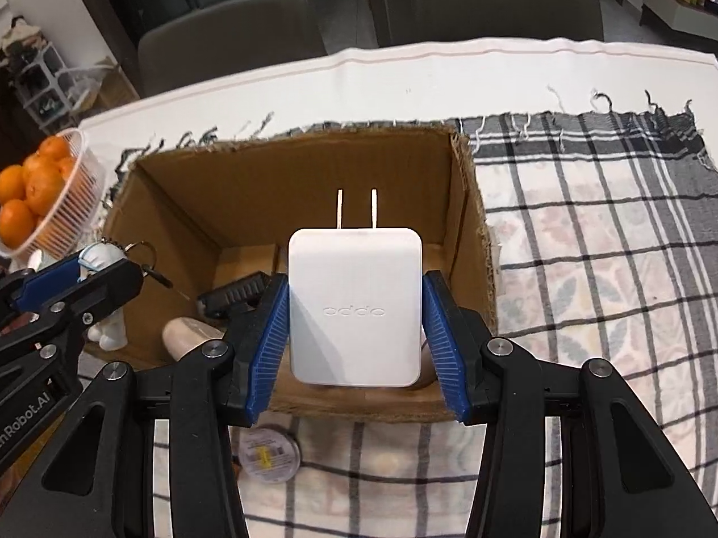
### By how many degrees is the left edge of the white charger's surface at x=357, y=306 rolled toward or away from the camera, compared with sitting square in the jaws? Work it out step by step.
Normal (right, down, forward): [-0.08, 0.09, -0.99]
Line between the fingertips: [1.00, 0.00, 0.01]
Result: 5° away from the camera

